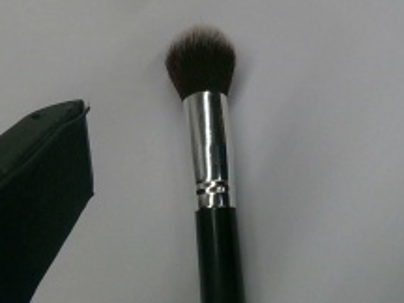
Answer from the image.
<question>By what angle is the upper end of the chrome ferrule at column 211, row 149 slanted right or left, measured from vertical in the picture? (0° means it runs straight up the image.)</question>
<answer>6° left</answer>
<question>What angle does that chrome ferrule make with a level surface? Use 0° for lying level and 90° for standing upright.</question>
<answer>7°</answer>
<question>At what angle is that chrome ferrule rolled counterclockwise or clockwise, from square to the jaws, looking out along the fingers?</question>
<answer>10° counterclockwise</answer>
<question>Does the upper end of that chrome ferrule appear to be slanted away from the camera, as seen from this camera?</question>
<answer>yes</answer>
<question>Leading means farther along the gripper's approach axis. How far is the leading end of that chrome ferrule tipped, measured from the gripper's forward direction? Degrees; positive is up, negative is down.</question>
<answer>50</answer>
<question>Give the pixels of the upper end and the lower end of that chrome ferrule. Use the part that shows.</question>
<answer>column 204, row 91 and column 217, row 208</answer>
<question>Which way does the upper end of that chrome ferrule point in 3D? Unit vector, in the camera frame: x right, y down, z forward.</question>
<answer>[-0.10, -0.96, 0.26]</answer>
